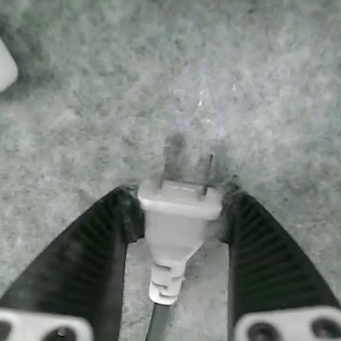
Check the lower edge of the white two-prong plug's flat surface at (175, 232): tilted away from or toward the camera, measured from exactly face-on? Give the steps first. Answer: Normal (right, down, forward): x=-0.10, y=0.47, z=-0.88
Result: Away
